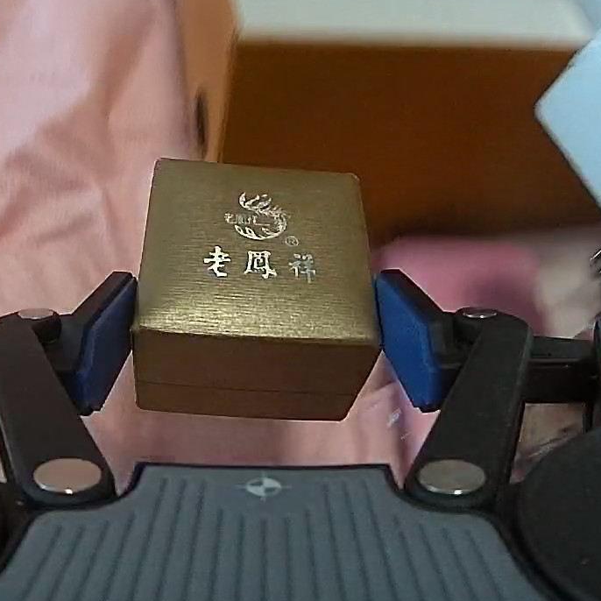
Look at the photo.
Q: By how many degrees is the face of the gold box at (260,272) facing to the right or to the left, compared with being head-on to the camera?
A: 5 deg right
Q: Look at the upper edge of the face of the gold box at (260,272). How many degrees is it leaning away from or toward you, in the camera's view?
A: 37 deg away
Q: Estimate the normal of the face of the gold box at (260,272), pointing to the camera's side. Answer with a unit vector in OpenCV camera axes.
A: [0.12, -0.57, -0.81]
